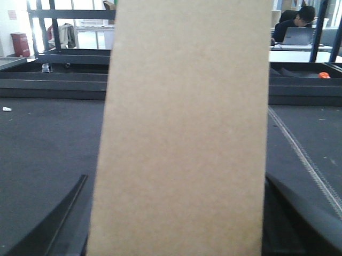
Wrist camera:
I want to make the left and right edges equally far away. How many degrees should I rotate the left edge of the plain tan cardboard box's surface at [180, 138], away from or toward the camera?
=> 0 degrees
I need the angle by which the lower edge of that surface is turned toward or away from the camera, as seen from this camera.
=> Toward by 2 degrees
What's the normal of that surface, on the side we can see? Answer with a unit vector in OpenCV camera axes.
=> x=-0.04, y=-0.07, z=-1.00
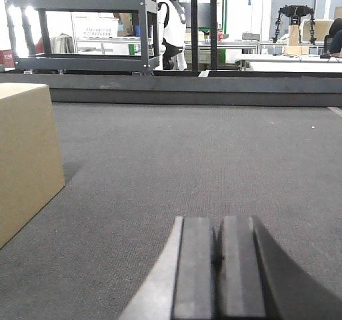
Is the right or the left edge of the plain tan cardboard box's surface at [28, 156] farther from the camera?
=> Right
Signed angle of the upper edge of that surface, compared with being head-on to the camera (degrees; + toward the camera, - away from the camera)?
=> -2
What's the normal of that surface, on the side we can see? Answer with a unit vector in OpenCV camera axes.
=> x=0.98, y=-0.02, z=-0.18
